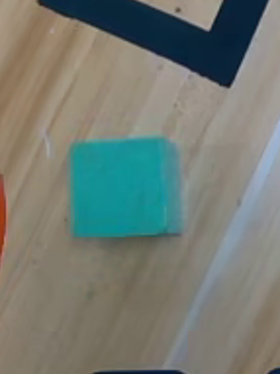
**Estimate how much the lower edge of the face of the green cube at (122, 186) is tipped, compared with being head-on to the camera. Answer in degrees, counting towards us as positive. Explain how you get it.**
Normal (right, down, forward): [-0.23, -0.05, -0.97]
Result: 3

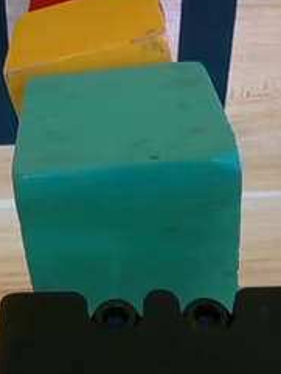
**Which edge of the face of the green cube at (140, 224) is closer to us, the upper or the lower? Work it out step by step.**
Normal (right, down, forward): [0.09, 0.60, -0.79]
Result: the upper edge

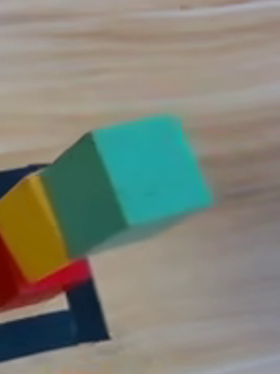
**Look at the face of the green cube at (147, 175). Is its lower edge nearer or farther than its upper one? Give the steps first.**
Normal (right, down, forward): [0.56, -0.36, -0.75]
Result: nearer

